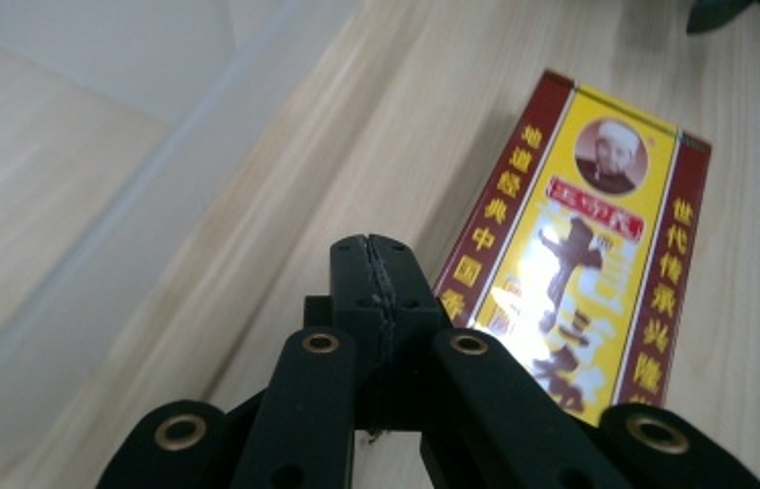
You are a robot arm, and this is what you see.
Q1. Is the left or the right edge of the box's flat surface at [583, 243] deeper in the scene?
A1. the right edge

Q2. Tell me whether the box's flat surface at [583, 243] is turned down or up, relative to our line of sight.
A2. up

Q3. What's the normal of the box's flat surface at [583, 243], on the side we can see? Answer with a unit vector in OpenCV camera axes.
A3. [0.19, -0.43, -0.88]

